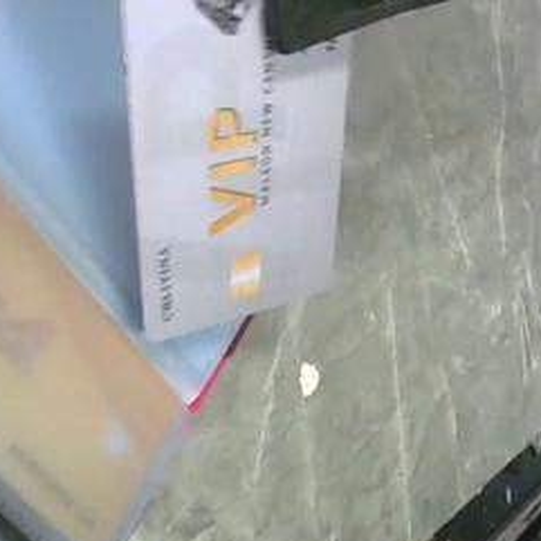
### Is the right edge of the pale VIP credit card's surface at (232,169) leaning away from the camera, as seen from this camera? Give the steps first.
Normal (right, down, forward): (0.58, 0.42, -0.70)
Result: Yes.

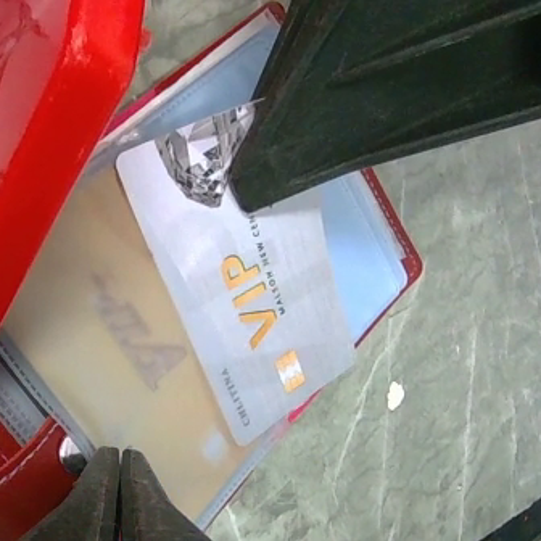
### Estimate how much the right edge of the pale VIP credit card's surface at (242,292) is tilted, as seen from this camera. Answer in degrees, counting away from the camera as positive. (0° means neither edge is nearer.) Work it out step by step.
Normal (right, down, forward): (0.66, -0.13, -0.74)
Result: 39

